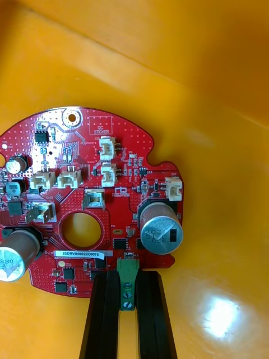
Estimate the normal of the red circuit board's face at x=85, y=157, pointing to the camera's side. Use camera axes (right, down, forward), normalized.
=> (0.02, 0.25, -0.97)
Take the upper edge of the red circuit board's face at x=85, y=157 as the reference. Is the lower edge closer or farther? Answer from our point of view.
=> farther
